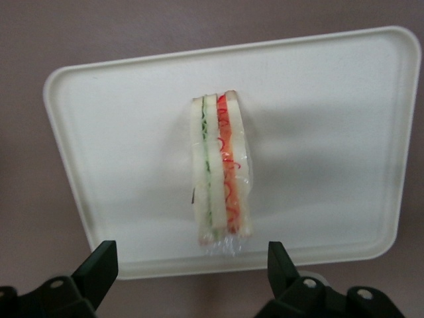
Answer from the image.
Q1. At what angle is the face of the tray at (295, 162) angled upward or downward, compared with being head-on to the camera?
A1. downward by 19 degrees

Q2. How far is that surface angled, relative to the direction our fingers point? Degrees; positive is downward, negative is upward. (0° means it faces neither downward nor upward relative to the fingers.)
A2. 9

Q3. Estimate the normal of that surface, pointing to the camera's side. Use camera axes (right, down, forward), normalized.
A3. (-0.02, 0.31, -0.95)

